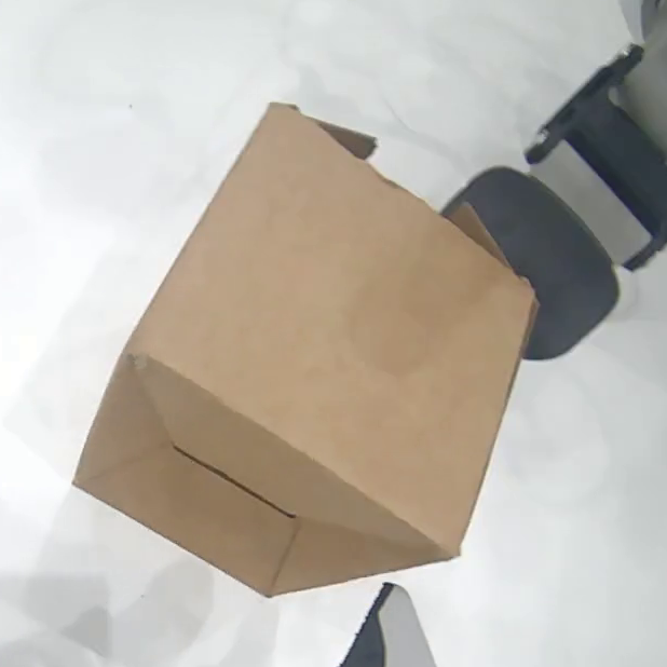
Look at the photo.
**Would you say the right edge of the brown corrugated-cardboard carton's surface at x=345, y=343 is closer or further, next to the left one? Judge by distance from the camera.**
Further.

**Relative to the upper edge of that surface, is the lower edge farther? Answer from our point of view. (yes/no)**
No.

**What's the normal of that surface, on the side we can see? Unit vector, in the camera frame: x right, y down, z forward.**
[0.53, -0.49, -0.69]

